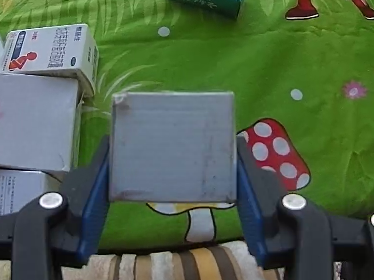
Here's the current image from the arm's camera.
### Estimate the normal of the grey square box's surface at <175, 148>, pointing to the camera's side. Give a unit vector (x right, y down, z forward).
(0.05, -0.16, -0.99)

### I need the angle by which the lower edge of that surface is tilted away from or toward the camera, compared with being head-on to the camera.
Toward by 7°.

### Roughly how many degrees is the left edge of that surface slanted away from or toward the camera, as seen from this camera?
Toward by 1°.

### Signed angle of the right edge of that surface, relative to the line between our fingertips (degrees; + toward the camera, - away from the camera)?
0

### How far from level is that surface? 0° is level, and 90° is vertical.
11°.

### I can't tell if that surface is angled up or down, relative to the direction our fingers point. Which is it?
Up.

